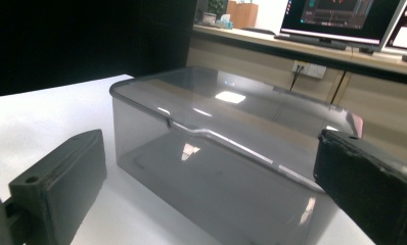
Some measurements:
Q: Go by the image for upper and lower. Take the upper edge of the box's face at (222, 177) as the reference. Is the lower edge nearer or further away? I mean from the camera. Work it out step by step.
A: Normal (right, down, forward): x=-0.57, y=0.31, z=-0.76
Result: further away
